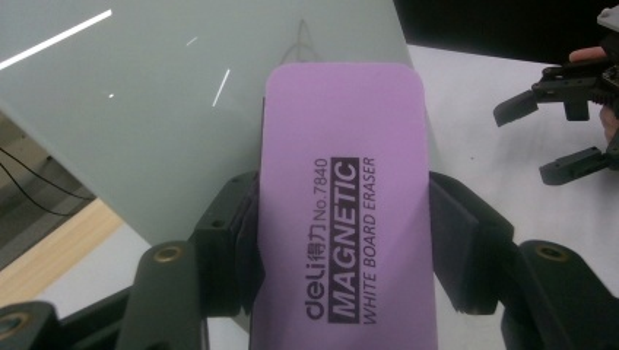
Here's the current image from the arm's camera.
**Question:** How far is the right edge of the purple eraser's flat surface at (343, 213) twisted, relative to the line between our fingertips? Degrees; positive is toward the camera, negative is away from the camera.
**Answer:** -1

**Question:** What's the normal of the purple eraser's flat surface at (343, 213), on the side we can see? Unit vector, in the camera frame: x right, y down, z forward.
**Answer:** [0.02, -0.20, -0.98]

